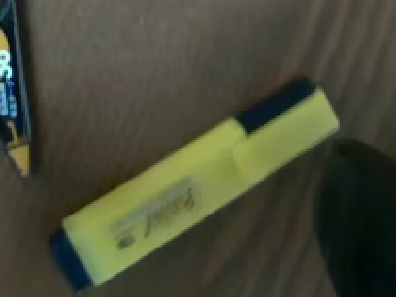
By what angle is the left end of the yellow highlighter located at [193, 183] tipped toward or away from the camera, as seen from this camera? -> toward the camera by 6°
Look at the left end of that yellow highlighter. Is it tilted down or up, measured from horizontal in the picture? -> down
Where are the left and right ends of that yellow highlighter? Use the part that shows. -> [63, 269] and [325, 96]
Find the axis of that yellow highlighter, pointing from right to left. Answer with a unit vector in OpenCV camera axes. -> (-0.82, 0.55, -0.13)
